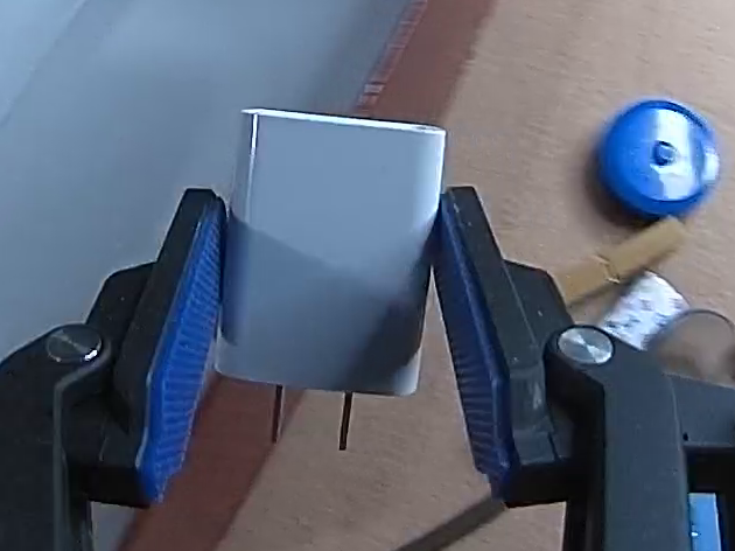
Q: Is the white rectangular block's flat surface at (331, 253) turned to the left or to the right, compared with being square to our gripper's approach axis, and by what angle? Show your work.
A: Normal (right, down, forward): (0.01, 0.15, -0.99)
Fingers: (-0.05, -0.57, 0.82)
Result: To the left by 3°.
